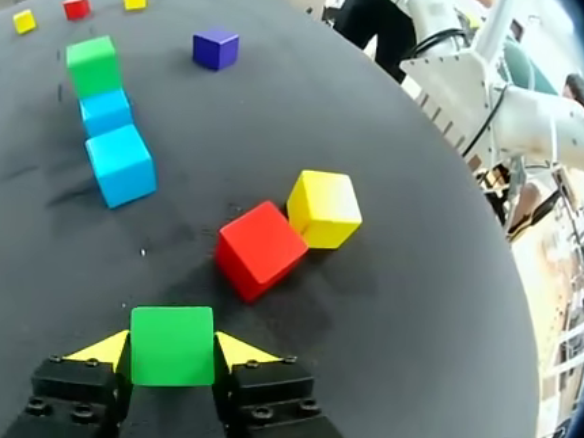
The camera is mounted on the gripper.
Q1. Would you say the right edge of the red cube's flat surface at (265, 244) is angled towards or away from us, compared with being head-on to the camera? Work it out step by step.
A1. Normal (right, down, forward): [0.32, -0.50, -0.81]
Result: Away from us

